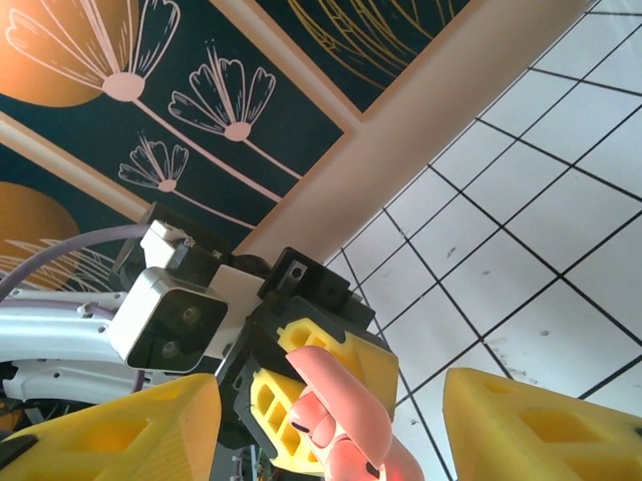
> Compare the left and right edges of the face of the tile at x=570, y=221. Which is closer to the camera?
right
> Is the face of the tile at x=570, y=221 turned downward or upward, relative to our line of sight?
up
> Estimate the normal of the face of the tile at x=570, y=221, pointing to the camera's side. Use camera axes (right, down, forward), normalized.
[-0.70, -0.52, -0.50]
